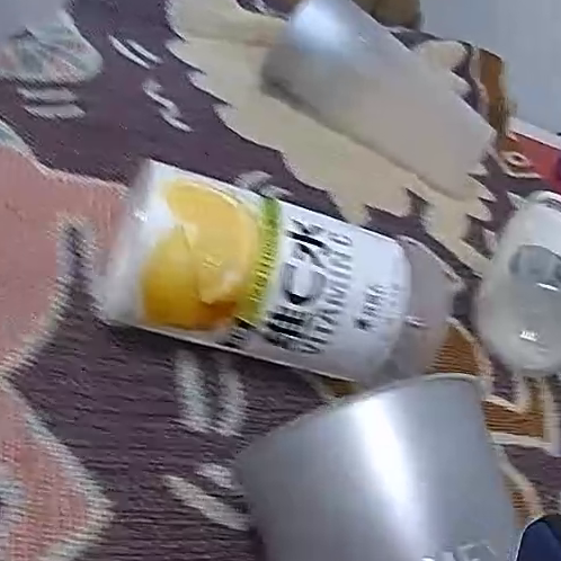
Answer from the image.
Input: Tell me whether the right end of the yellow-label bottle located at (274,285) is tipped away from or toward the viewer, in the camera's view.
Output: Away from the viewer.
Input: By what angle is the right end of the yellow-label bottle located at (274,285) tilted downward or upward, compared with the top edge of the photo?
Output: 17° downward.
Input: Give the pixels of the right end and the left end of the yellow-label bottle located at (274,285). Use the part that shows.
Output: (436,337) and (111,235)
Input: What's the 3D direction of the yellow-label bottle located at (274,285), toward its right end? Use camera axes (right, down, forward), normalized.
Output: x=0.90, y=0.29, z=0.32
